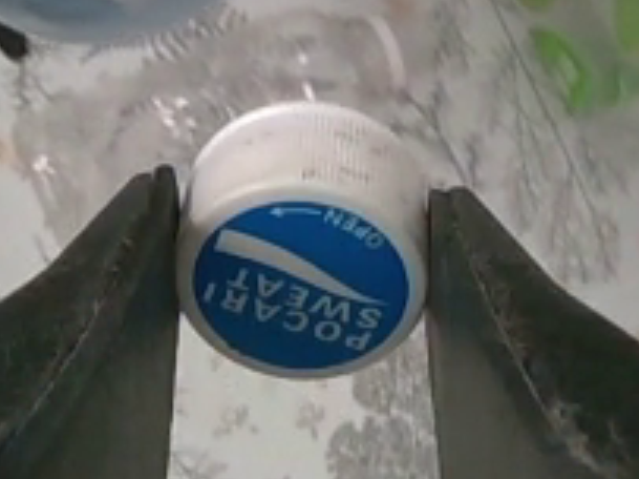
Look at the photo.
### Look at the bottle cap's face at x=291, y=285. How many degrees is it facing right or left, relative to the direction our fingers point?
2° left

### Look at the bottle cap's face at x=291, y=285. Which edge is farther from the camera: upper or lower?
Lower

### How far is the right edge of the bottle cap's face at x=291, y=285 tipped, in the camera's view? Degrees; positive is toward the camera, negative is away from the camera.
4

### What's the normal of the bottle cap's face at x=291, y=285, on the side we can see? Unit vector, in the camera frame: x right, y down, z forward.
[-0.04, 0.54, -0.84]

